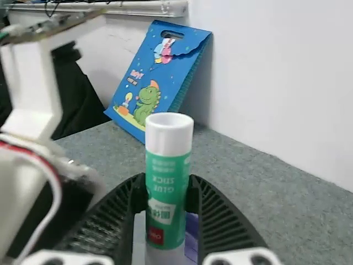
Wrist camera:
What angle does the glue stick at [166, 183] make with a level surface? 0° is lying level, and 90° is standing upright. 78 degrees
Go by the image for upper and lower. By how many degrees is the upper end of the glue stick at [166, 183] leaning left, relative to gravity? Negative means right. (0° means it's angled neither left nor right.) -7
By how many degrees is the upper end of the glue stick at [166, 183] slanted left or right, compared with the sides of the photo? 3 degrees right
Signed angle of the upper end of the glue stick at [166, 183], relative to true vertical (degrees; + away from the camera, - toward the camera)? 10
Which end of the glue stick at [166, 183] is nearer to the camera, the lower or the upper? The upper end
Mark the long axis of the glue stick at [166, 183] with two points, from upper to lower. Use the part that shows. [169, 112] and [163, 264]
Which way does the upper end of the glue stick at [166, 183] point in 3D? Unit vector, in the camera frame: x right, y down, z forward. (0.05, -0.94, -0.33)
